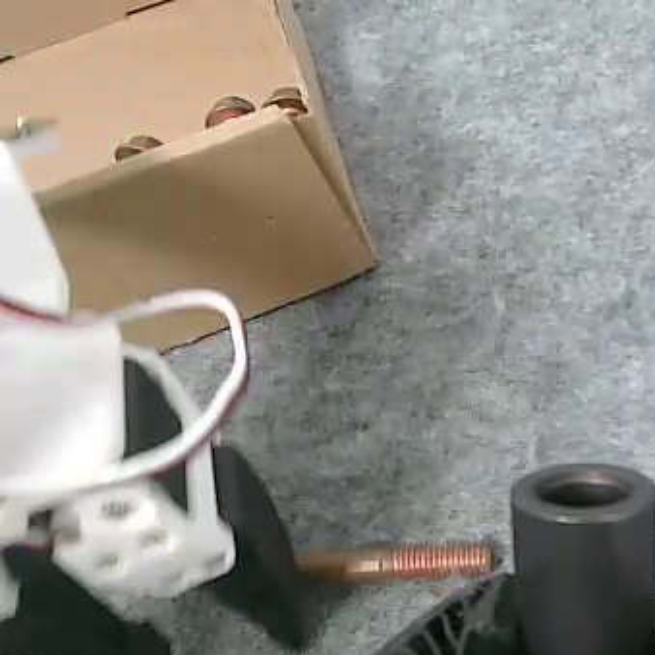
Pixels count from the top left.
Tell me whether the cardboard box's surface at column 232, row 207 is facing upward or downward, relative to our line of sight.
Downward.

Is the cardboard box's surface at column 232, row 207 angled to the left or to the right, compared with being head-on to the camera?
To the right.

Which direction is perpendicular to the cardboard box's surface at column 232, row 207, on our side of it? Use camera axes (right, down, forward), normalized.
(0.18, 0.74, -0.65)

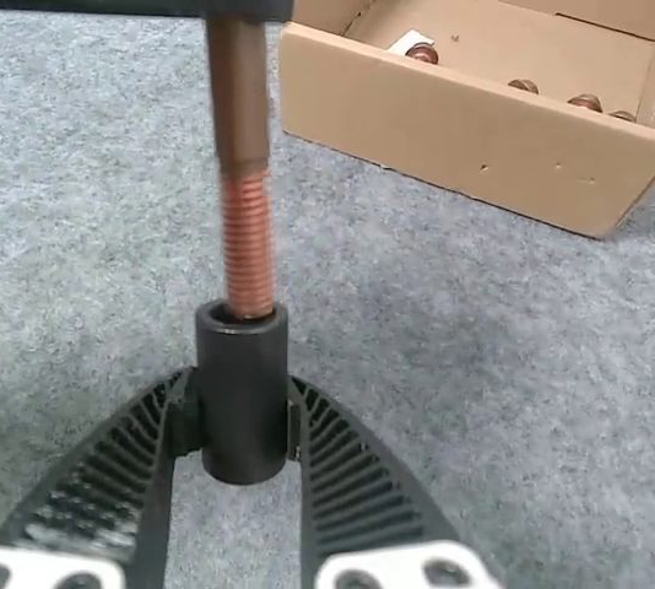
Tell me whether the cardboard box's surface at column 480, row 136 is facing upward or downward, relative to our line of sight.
Downward.

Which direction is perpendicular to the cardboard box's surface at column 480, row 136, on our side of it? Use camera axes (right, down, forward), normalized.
(-0.43, 0.75, -0.50)

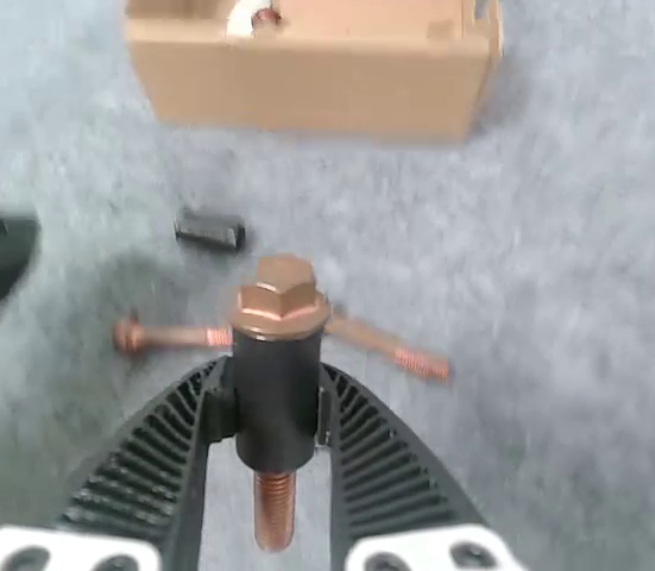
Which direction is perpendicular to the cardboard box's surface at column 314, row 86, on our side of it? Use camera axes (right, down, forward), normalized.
(-0.12, 0.90, -0.43)

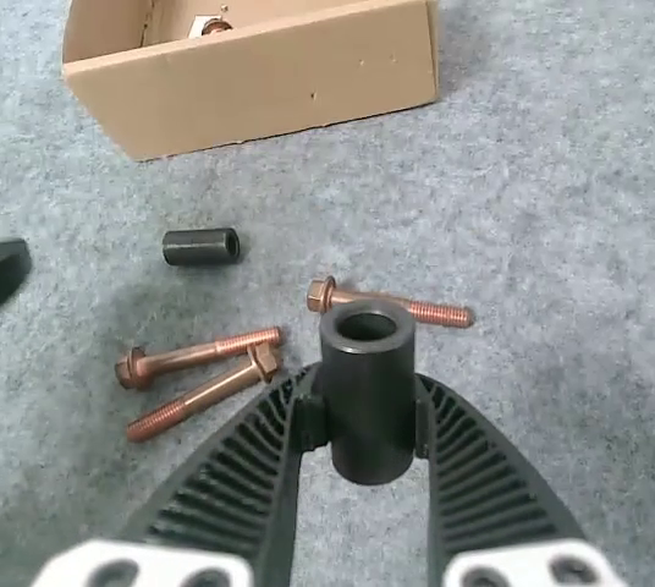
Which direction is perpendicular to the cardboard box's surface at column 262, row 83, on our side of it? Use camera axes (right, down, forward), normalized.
(0.06, 0.88, -0.47)

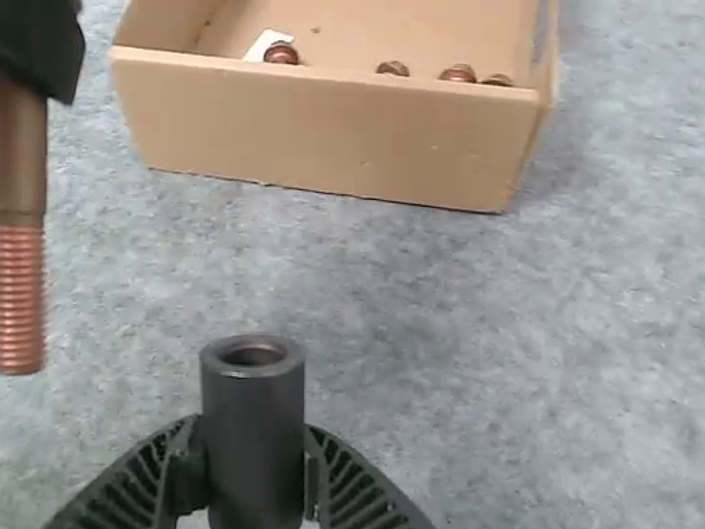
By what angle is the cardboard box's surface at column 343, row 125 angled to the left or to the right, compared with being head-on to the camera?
To the left by 14 degrees.

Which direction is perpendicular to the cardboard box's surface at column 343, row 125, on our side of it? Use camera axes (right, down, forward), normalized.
(-0.19, 0.77, -0.60)

